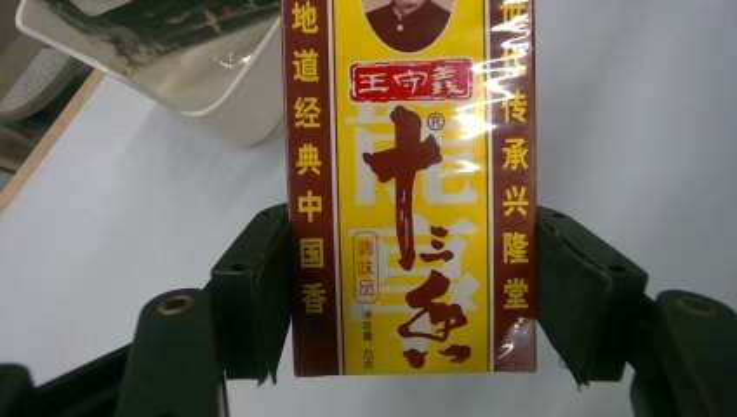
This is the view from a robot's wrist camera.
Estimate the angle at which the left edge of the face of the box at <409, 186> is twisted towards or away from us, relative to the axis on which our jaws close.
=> 1 degree away from us
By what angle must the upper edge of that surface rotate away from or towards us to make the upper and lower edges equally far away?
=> turn it 1 degree away from us
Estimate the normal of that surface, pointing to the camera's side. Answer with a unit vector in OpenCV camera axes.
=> [-0.02, 0.07, -1.00]
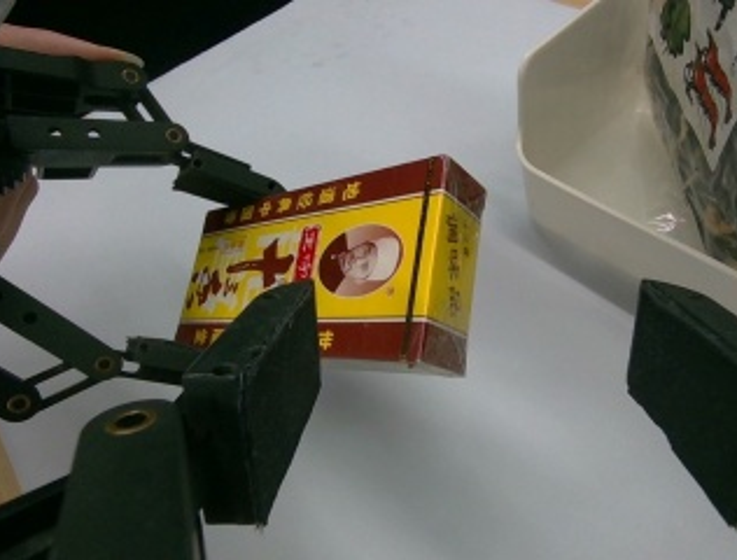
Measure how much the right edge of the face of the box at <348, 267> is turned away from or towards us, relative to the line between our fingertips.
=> 35 degrees towards us
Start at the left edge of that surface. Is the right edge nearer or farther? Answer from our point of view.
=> nearer
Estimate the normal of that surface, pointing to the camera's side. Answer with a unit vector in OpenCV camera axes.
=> [-0.66, -0.28, -0.69]
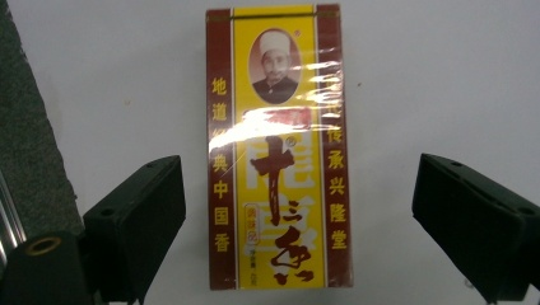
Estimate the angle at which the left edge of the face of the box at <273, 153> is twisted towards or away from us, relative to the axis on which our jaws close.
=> 1 degree away from us
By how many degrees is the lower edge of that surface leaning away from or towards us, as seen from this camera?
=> 4 degrees towards us
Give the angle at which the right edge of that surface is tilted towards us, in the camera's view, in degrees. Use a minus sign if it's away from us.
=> 1
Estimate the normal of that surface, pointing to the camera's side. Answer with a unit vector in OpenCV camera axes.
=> [-0.03, -0.07, -1.00]
